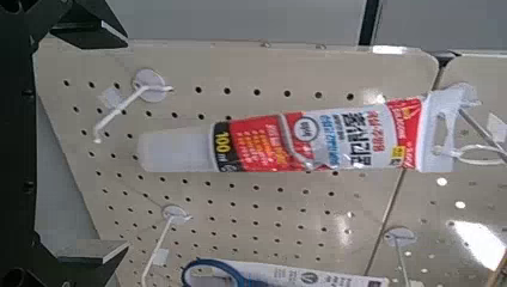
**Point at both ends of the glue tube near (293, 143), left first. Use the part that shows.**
(138, 155) and (477, 129)

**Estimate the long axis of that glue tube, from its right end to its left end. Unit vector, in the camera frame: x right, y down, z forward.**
(-0.99, 0.08, 0.13)

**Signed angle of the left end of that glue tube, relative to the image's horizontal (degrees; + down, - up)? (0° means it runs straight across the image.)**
4

